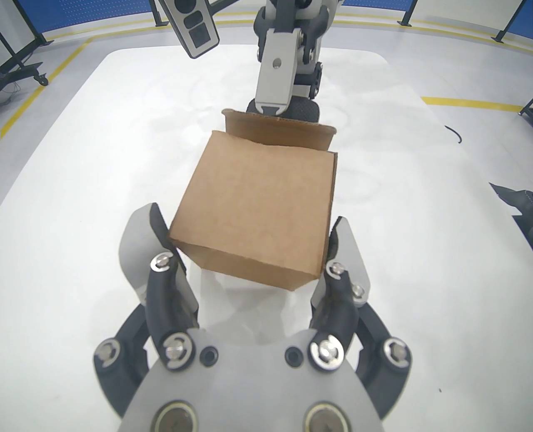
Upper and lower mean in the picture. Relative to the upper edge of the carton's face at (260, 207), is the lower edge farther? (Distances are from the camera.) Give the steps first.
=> Normal (right, down, forward): x=0.05, y=-0.51, z=-0.86
Result: Nope
